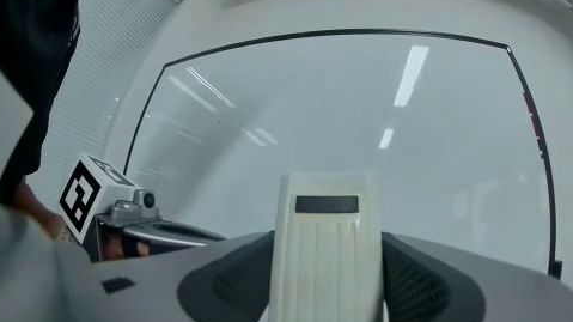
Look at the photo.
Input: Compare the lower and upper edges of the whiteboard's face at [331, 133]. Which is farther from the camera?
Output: Upper
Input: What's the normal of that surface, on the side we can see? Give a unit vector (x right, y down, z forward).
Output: (-0.35, -0.23, -0.91)
